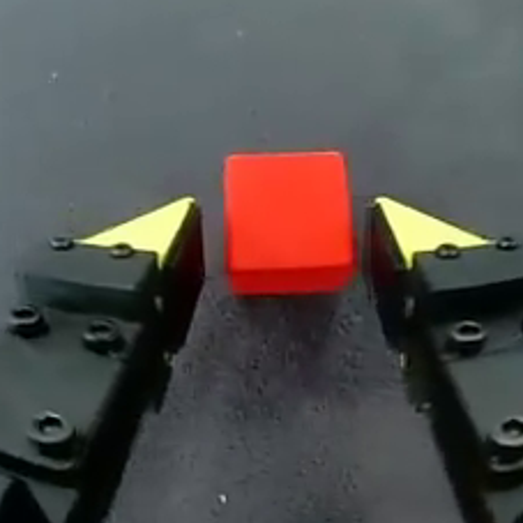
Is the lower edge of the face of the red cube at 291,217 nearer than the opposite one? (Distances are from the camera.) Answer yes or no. yes
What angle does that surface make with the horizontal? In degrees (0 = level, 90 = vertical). 2°
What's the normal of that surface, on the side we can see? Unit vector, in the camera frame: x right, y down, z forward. [-0.05, -0.24, -0.97]
